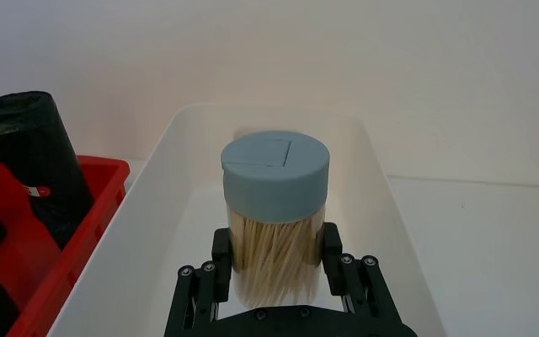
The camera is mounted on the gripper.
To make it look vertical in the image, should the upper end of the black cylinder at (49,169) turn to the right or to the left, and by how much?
Turn it to the right by 19 deg
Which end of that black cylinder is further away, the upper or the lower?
The lower end
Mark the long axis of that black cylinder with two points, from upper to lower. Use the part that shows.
(23,92) and (74,243)
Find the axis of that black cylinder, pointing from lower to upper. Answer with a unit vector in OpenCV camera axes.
(0.07, -0.80, -0.59)
